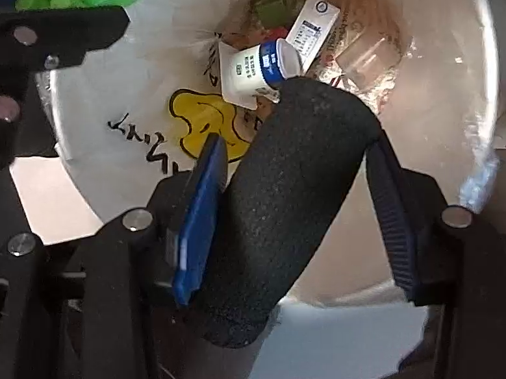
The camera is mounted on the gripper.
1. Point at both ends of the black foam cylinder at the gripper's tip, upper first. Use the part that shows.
(336, 87) and (211, 342)
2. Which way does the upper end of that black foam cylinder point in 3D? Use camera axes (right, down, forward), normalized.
[0.43, -0.90, -0.13]
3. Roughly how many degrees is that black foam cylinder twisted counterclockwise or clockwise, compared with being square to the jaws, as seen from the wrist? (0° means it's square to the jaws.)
28 deg clockwise
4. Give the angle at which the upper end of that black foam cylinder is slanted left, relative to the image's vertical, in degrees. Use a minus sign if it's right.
-26
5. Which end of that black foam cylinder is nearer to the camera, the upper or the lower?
Upper
